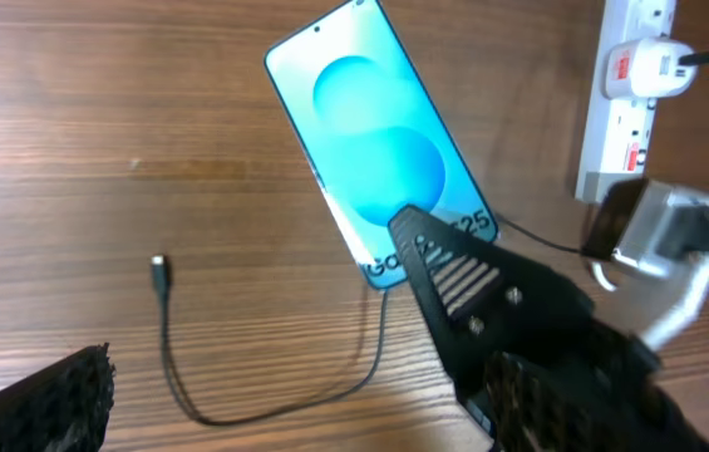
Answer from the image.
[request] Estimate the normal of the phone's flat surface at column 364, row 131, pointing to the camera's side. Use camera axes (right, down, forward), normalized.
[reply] [-0.16, 0.03, -0.99]
